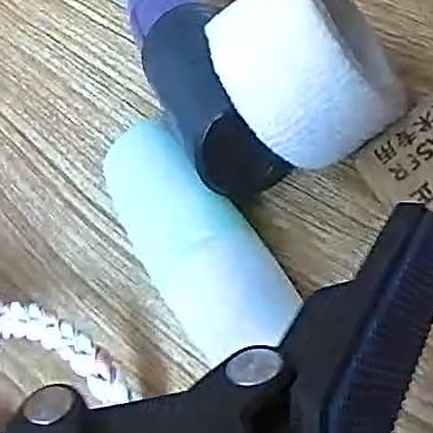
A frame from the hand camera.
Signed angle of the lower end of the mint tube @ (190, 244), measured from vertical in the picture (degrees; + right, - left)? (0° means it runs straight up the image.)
32

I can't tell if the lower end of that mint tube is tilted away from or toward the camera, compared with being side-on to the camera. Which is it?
toward

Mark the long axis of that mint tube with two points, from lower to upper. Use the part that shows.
(264, 354) and (124, 130)

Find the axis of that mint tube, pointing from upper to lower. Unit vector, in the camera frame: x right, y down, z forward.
[0.44, 0.63, -0.64]

